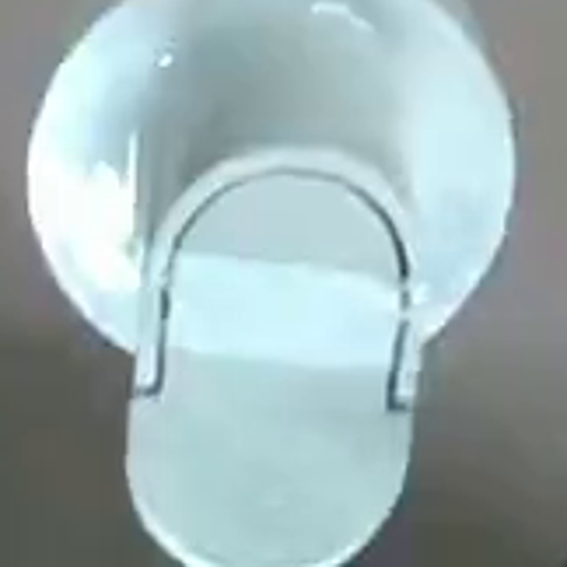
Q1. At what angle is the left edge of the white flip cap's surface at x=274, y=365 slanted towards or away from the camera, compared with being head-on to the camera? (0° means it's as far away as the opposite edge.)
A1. 3° towards.

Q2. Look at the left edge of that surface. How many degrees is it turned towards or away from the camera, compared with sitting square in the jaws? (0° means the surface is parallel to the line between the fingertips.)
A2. 6° towards.

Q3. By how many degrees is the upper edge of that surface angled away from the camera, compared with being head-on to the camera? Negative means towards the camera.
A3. -27

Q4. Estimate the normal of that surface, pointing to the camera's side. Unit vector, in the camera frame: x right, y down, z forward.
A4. x=0.05, y=0.41, z=-0.91

